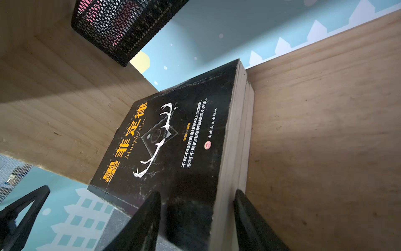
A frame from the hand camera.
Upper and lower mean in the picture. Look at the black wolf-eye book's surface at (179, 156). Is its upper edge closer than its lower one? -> Nope
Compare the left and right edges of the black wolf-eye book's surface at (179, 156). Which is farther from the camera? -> Left
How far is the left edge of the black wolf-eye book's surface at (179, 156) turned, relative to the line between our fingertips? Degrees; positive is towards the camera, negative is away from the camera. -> -37
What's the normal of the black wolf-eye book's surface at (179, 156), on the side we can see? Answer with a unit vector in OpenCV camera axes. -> x=-0.58, y=-0.49, z=-0.65
